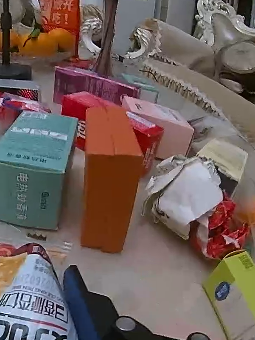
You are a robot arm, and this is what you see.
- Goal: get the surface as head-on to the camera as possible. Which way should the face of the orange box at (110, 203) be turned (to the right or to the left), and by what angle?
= Turn it left by 1°.
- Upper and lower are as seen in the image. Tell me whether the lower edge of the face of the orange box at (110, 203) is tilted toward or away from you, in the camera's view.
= Away.
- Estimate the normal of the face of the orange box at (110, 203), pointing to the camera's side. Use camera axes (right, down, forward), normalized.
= [0.08, 0.52, -0.85]
